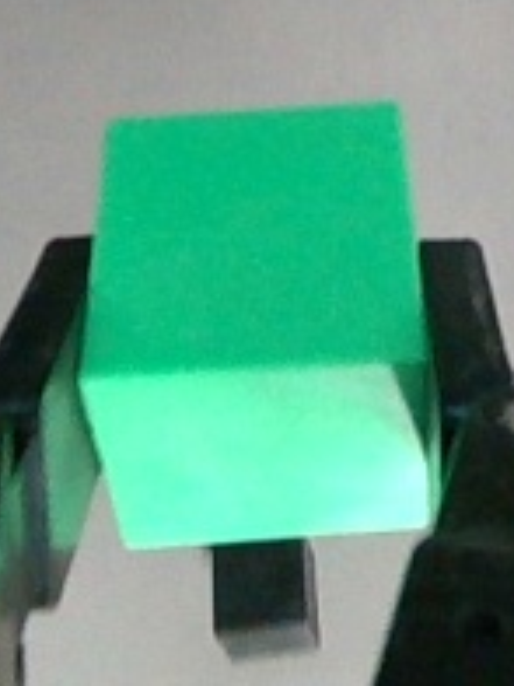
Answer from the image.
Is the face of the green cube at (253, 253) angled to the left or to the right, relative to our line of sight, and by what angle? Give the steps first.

Normal (right, down, forward): [-0.05, -0.54, -0.84]
Result: left by 4°

